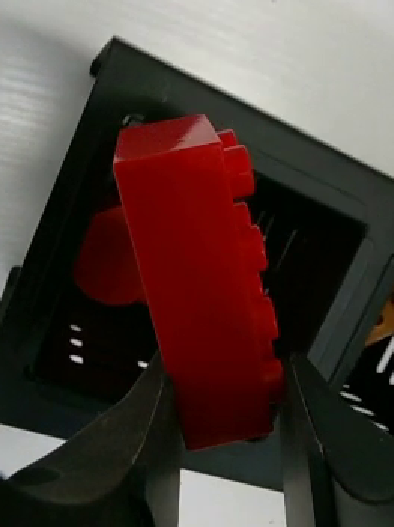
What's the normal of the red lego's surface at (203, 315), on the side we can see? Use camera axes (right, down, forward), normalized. (0.00, 0.27, -0.96)
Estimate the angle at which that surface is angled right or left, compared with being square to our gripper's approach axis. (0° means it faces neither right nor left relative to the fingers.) right by 5 deg
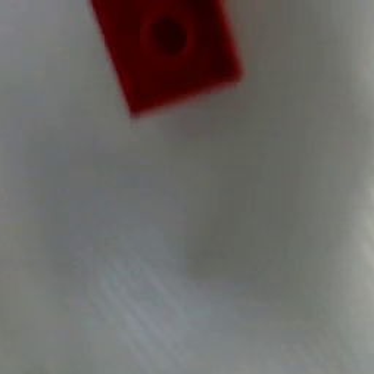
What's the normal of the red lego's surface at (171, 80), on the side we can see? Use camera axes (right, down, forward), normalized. (-0.17, 0.22, -0.96)
